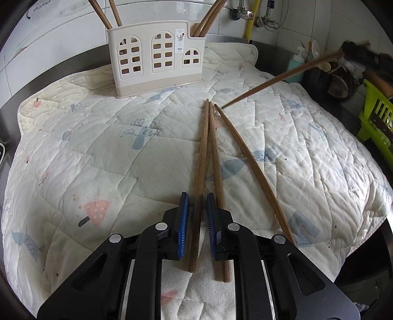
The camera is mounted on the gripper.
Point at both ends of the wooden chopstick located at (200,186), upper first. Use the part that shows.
(207,99) and (191,272)
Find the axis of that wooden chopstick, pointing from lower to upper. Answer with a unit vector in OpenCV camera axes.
[0.09, -0.76, 0.64]
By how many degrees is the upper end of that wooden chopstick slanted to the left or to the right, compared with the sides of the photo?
5° right
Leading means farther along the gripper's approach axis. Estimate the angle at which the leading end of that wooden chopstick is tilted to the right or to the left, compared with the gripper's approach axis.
6° right
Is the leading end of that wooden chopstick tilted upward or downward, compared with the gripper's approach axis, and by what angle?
35° up
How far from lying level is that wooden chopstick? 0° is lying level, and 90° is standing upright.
1°
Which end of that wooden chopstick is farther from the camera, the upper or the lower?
upper
